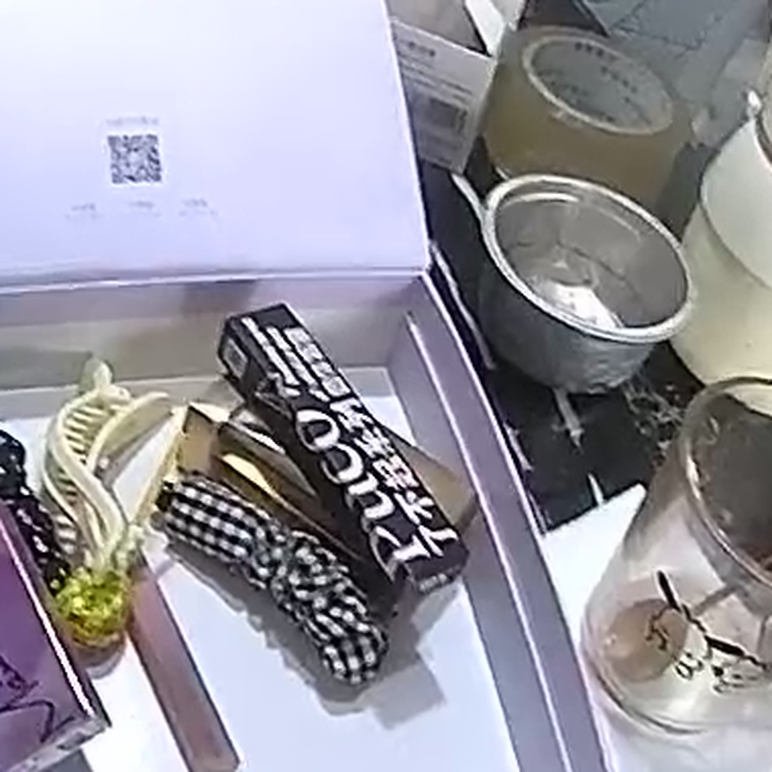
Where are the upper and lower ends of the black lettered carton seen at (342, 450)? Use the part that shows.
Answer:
(232, 317) and (448, 586)
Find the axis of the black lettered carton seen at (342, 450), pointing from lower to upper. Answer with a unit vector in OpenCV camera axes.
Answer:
x=-0.59, y=-0.67, z=0.46
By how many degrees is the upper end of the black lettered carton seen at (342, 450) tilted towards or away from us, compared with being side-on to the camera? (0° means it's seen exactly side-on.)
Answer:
Away by 27°.
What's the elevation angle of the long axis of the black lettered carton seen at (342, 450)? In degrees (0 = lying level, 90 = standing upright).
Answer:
2°.
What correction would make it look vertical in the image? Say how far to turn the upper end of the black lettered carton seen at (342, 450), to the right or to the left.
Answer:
Turn it right by 39°.
